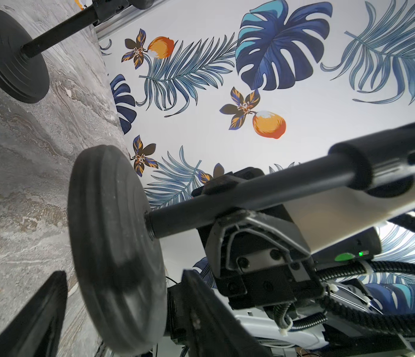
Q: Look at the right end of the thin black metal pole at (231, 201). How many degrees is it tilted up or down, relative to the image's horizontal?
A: Up by 17 degrees
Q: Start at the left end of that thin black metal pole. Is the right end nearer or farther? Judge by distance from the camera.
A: Farther
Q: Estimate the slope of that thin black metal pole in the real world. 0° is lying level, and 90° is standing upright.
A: 80 degrees
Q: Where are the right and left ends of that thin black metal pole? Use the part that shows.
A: (354, 164) and (147, 226)
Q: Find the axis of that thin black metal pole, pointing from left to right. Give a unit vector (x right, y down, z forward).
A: x=0.93, y=-0.31, z=0.21
